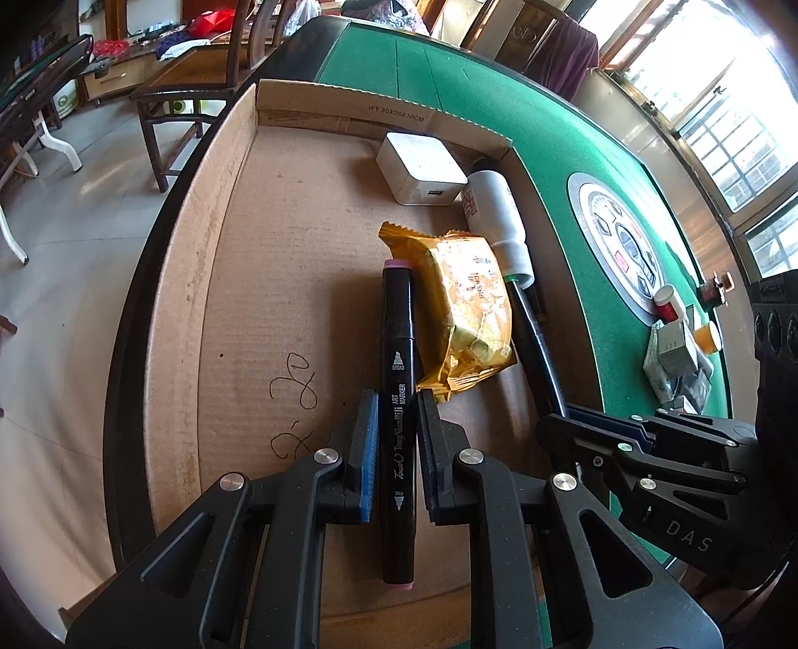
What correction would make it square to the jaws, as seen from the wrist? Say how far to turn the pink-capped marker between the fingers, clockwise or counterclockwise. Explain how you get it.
Ends: upper 397,259; lower 397,584
Axis, lower to upper (right, down, forward): x=0.00, y=-0.96, z=0.29
Fingers: x=-0.02, y=-0.26, z=0.97
Result: 0 deg
